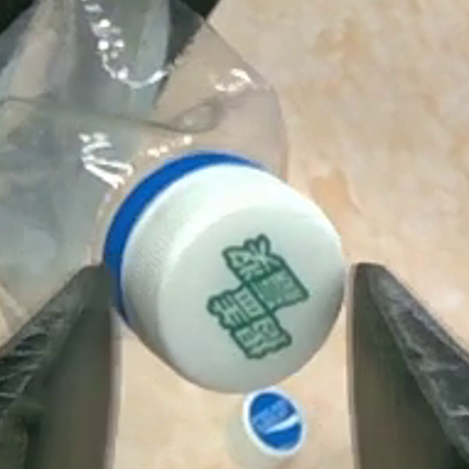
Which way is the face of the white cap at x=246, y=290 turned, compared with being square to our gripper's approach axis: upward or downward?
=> up
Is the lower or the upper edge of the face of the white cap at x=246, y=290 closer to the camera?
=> upper
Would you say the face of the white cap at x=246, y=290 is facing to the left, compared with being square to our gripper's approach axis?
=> no
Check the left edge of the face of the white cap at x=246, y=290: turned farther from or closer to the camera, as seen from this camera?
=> closer
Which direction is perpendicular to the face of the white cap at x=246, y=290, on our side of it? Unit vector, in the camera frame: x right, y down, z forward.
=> x=0.31, y=0.29, z=-0.91
